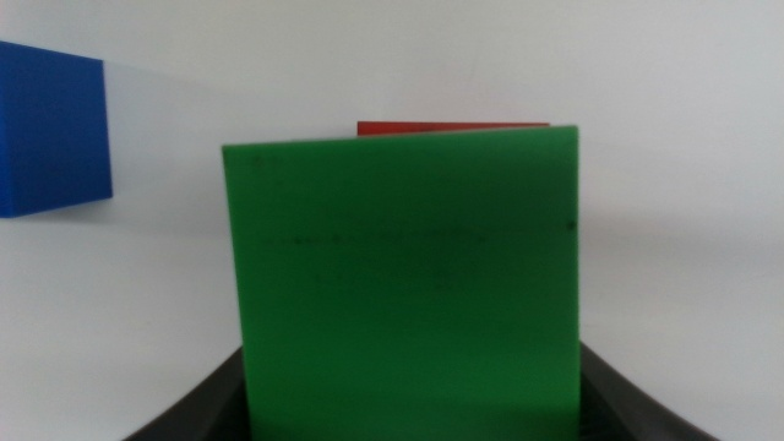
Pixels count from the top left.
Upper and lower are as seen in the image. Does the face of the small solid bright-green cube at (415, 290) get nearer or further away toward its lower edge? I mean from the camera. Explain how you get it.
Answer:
Normal (right, down, forward): (-0.02, 0.15, -0.99)
Result: Further away
